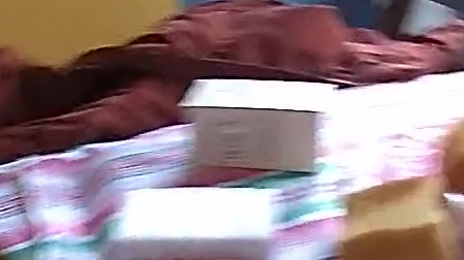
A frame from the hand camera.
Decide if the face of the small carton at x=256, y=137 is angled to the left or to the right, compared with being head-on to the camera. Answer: left
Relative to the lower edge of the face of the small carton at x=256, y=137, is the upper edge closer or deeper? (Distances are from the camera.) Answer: closer
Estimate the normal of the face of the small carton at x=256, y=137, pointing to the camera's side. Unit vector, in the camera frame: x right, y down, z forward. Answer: [-0.21, 0.41, -0.89]
